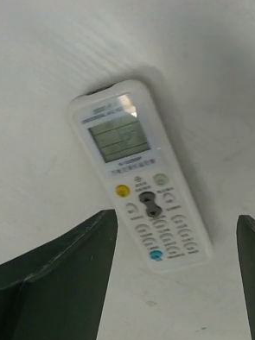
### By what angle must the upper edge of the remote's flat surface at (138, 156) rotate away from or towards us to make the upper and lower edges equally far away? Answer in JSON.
{"turn": "away", "degrees": 21}

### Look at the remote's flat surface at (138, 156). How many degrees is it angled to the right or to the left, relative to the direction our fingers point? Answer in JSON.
{"direction": "right", "degrees": 7}

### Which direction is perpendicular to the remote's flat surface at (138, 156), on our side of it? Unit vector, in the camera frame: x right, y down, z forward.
[-0.07, 0.40, -0.91]

